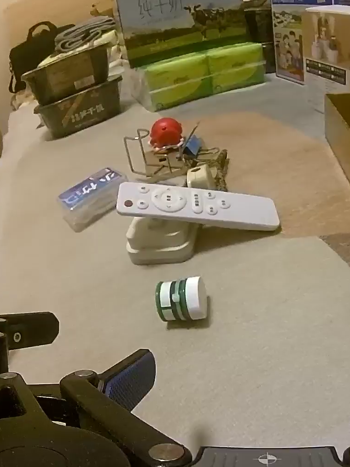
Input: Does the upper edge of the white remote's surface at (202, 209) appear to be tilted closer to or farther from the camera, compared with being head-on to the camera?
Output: Farther.
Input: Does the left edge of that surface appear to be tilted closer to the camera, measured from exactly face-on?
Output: Yes.
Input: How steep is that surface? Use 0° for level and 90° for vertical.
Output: 28°.
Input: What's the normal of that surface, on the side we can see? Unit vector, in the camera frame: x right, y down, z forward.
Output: [0.16, -0.60, -0.78]
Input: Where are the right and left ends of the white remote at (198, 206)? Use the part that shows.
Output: (280, 220) and (117, 195)
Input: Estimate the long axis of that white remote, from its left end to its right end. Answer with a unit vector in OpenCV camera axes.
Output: [0.99, 0.13, 0.10]
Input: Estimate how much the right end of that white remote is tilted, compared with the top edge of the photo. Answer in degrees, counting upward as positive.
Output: -9
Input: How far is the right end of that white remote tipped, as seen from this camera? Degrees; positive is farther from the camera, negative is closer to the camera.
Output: 10
